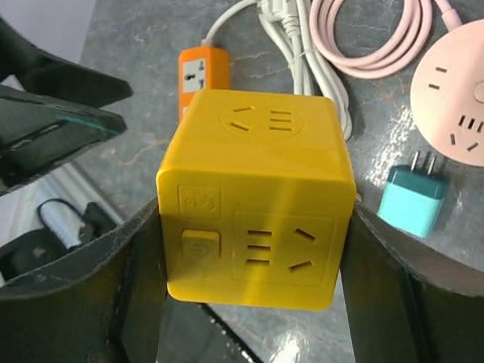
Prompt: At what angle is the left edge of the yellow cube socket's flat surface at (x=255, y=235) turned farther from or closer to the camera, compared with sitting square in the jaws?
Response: 2 degrees farther

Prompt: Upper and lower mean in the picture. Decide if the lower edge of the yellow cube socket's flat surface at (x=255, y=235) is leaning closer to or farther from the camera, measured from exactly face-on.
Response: farther

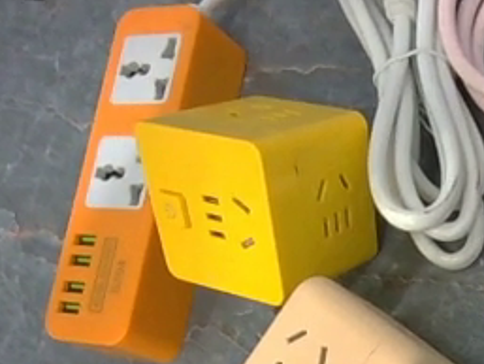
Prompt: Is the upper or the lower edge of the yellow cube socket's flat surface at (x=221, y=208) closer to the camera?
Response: upper

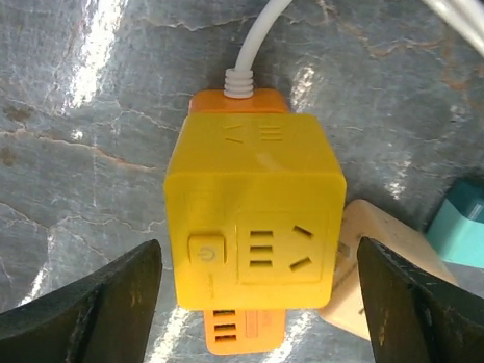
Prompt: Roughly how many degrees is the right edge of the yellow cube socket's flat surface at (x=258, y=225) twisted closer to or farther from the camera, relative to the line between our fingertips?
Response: 4 degrees farther

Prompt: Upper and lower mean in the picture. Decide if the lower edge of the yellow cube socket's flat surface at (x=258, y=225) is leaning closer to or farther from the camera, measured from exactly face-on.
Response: farther

